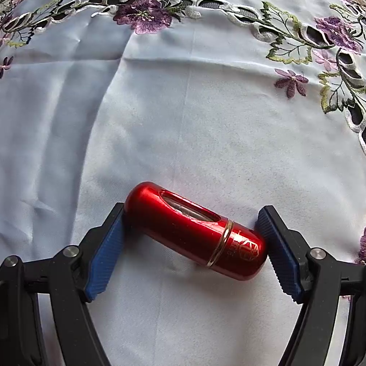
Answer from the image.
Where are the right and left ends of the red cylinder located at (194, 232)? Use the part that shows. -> (263, 264) and (128, 195)
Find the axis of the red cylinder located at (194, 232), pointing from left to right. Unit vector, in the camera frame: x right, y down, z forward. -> (0.88, 0.46, -0.16)
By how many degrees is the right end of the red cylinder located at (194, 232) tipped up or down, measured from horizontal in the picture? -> 27° down
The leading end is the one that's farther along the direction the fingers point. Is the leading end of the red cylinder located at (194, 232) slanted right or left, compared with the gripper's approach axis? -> left
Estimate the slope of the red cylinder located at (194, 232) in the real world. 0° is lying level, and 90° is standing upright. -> 3°
